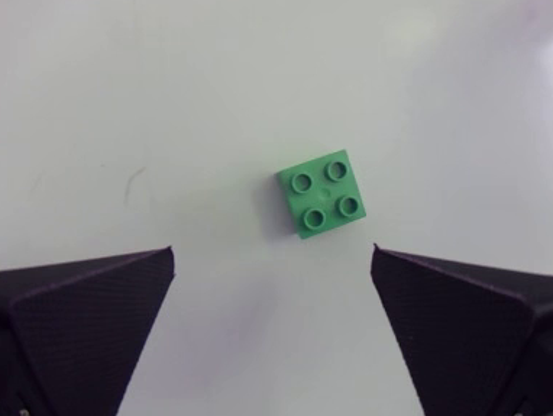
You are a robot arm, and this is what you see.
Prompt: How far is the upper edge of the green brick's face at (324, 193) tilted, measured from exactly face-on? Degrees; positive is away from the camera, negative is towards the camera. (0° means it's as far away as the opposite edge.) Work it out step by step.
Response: Normal (right, down, forward): (0.03, 0.06, -1.00)
Result: -1

